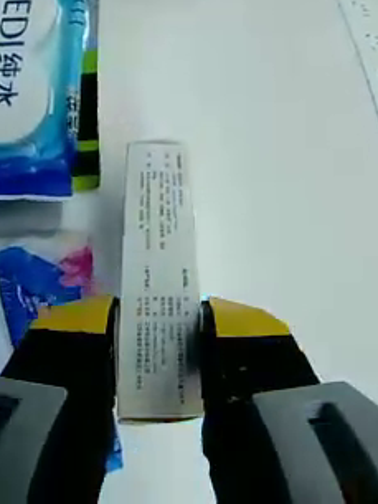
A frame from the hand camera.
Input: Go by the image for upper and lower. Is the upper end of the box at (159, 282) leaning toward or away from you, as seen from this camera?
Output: away from me
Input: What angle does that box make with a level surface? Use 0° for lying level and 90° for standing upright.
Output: 27 degrees
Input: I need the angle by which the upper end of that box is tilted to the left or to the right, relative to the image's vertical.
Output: to the left by 1 degree
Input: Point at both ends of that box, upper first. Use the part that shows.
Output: (156, 141) and (162, 421)
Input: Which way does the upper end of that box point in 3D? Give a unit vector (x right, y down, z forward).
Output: [-0.07, -0.89, 0.45]
